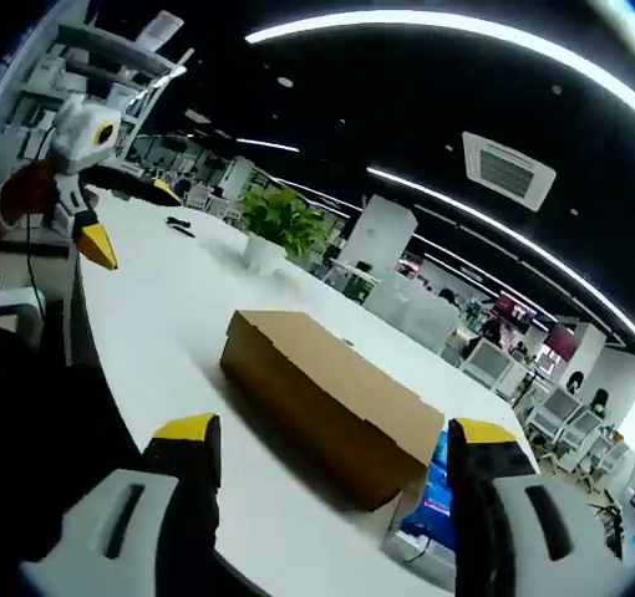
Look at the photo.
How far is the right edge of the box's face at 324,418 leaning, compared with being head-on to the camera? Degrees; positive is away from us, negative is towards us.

-35

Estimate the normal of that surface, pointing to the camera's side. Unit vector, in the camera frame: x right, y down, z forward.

[-0.56, -0.02, -0.83]

